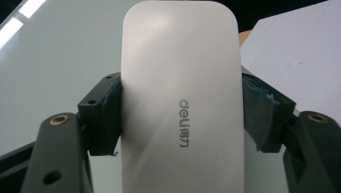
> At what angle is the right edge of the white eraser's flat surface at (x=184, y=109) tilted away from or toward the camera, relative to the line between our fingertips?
0 degrees
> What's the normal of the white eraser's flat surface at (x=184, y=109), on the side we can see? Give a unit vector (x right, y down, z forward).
(0.00, -0.08, -1.00)
